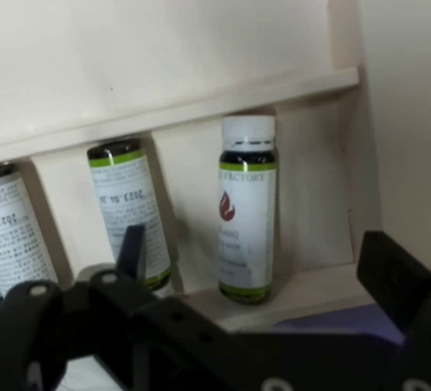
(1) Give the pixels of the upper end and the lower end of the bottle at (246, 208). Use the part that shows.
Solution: (245, 115) and (246, 303)
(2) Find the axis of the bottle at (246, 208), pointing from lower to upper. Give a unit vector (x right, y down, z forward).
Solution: (-0.02, -0.97, -0.22)
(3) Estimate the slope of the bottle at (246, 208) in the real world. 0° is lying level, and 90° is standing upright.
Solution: 0 degrees
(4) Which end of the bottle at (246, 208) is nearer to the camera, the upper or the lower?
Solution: upper
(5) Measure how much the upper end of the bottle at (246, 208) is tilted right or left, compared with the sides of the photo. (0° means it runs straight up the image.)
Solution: 0 degrees
